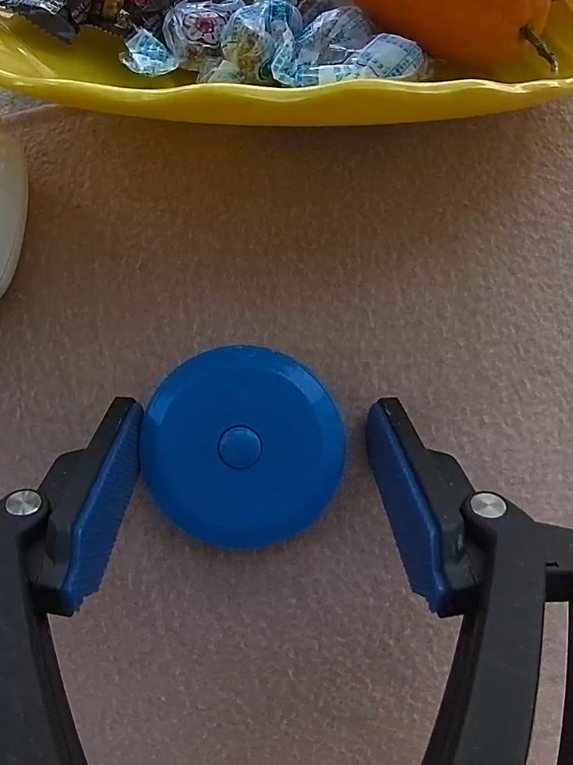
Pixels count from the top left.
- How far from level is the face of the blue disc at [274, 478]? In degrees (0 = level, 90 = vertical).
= 5°
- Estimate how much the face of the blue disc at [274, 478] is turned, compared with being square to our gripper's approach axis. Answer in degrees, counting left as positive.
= 1
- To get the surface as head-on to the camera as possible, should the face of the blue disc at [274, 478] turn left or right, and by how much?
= Turn it 1° left
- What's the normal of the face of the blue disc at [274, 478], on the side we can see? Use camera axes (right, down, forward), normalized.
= [0.05, -0.06, -1.00]
